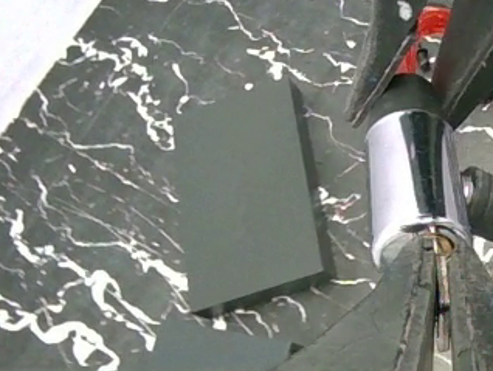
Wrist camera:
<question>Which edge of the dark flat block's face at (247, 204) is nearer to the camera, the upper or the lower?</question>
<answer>The lower edge.</answer>
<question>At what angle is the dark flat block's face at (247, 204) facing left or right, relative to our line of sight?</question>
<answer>30° left.</answer>
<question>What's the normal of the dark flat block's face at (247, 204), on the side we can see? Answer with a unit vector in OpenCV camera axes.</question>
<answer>[-0.46, -0.35, -0.81]</answer>
